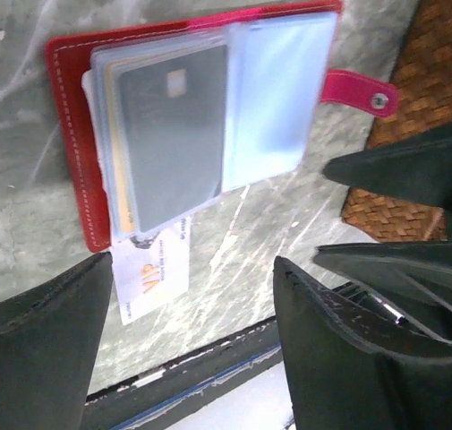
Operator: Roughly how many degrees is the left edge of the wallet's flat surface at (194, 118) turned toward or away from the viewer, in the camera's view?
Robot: 40 degrees toward the viewer
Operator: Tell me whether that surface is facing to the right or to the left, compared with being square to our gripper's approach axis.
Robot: to the right
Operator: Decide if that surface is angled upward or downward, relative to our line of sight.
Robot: downward
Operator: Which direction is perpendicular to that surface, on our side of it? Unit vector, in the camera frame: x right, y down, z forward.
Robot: (0.64, 0.54, -0.55)
